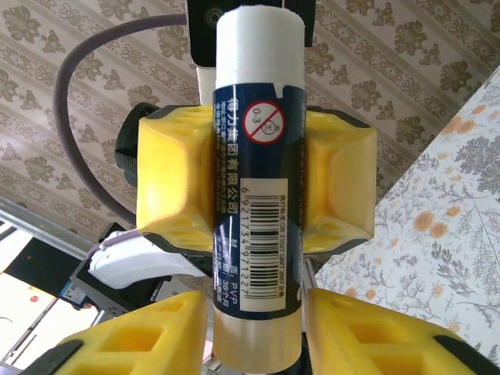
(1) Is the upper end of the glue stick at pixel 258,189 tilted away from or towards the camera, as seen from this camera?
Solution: Towards the camera.
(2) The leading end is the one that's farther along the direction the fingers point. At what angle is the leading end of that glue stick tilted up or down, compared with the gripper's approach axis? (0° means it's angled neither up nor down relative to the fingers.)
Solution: Up by 72 degrees.
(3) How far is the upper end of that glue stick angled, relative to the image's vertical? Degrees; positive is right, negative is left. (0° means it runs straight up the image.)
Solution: 2
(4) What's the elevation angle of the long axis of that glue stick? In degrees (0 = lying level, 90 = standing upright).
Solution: 31 degrees.
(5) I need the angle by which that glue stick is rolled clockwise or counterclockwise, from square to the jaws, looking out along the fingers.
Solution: Clockwise by 3 degrees.
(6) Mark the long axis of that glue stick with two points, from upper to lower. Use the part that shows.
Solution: 263,5 and 253,373
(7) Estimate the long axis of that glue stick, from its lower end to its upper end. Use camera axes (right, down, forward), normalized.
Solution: x=0.03, y=-0.99, z=-0.13
